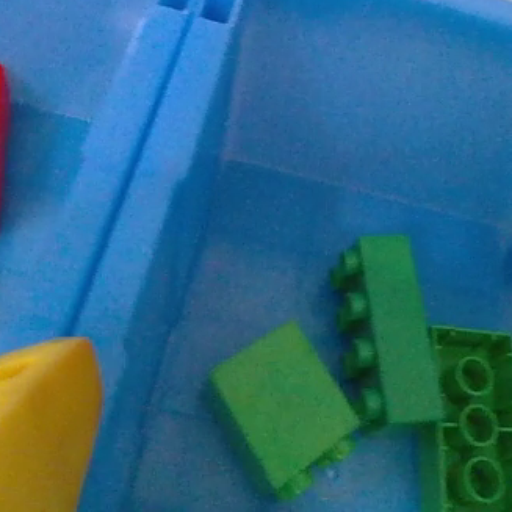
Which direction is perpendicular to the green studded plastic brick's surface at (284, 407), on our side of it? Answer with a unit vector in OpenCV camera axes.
x=0.12, y=-0.38, z=-0.92
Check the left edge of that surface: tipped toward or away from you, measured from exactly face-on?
Toward.
